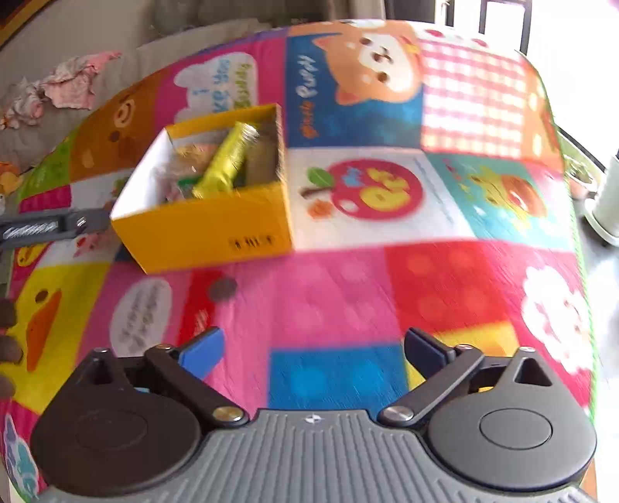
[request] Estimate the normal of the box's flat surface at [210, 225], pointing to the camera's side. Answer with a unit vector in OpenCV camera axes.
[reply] [0.12, 0.74, -0.66]
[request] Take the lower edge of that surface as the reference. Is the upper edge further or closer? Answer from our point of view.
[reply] closer
